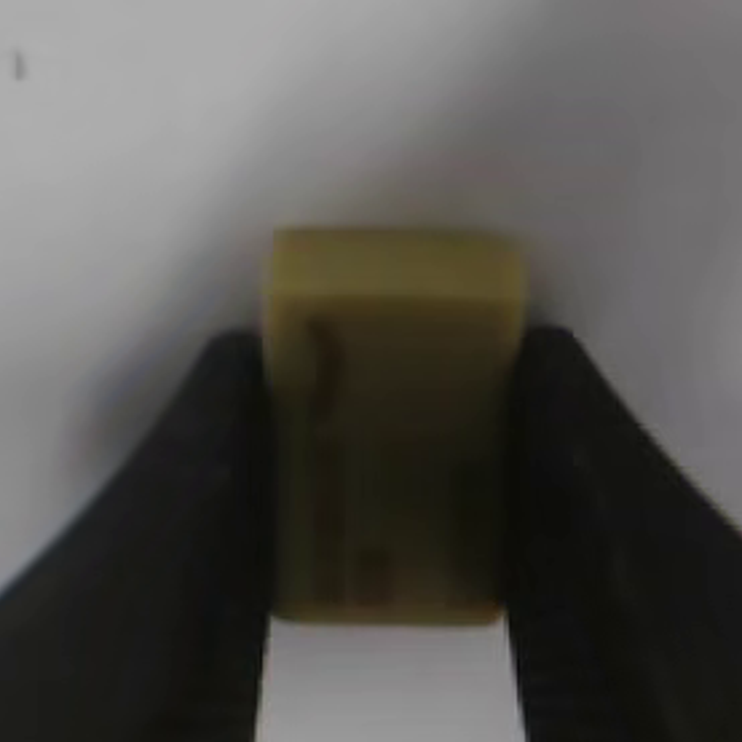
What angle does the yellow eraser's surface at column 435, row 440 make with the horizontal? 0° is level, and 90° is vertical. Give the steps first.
Normal (right, down, forward): (-0.01, 0.45, -0.90)
Up: (0.01, 0.54, -0.84)
Result: 6 degrees
